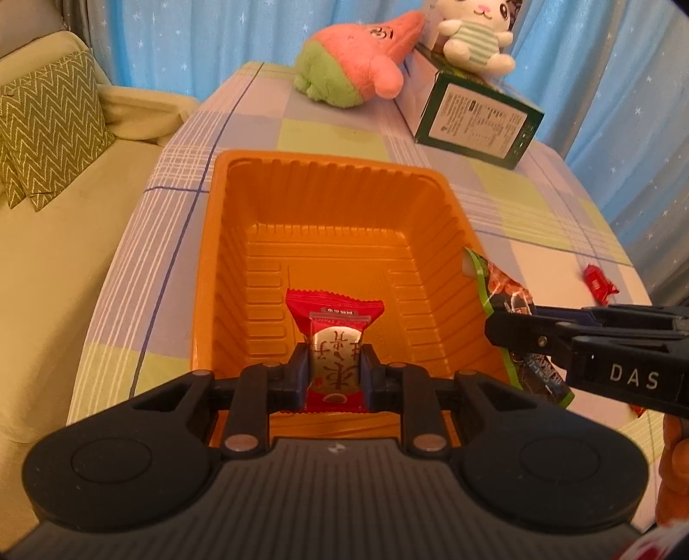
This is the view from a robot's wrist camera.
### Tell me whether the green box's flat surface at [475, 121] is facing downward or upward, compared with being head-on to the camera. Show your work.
Normal (right, down, forward): x=0.06, y=0.79, z=-0.61
Result: Down.

